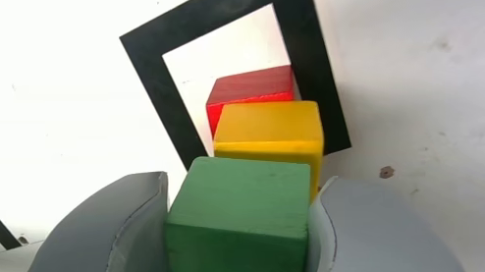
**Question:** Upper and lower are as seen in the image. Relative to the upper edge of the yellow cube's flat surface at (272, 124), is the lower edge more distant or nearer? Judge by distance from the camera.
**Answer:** nearer

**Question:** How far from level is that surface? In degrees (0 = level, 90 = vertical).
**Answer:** 87 degrees

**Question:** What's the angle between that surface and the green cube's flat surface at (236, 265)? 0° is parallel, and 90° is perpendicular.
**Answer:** 81 degrees

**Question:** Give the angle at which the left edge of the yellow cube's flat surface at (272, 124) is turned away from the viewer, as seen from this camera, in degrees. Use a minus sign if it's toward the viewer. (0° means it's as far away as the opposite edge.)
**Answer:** 5

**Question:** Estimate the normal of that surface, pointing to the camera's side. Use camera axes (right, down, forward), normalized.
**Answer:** (-0.08, -0.88, -0.47)

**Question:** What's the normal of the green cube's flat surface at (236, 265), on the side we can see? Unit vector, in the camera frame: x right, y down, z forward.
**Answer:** (-0.11, 0.33, -0.94)

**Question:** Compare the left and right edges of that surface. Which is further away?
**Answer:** the left edge

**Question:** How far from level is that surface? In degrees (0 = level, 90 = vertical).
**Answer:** 6 degrees

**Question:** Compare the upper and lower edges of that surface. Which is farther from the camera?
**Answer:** the lower edge

